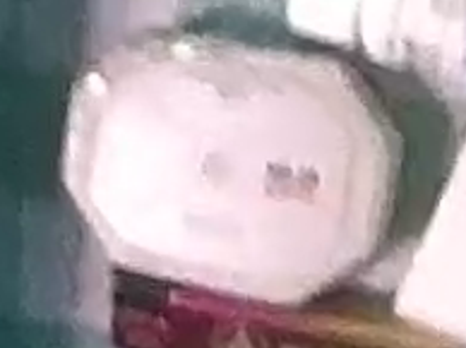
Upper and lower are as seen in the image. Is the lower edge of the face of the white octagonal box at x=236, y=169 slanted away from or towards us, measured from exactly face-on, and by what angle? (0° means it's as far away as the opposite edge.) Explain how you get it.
Normal (right, down, forward): x=-0.28, y=0.13, z=-0.95
Result: 8° away from us
